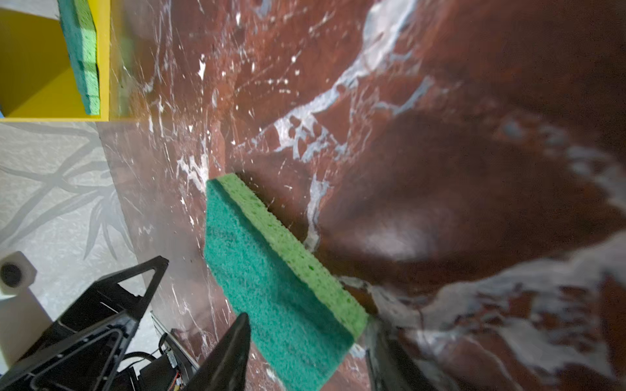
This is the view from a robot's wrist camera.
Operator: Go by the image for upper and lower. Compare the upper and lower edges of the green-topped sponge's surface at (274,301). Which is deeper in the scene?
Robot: The lower edge
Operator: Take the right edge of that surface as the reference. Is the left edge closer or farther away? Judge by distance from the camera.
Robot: Farther away
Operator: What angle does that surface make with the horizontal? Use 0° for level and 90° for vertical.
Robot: 1 degree
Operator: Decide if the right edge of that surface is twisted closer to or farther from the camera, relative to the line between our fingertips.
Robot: Closer to the camera
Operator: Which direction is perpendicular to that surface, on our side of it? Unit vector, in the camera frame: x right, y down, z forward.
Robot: x=-0.65, y=0.21, z=-0.73
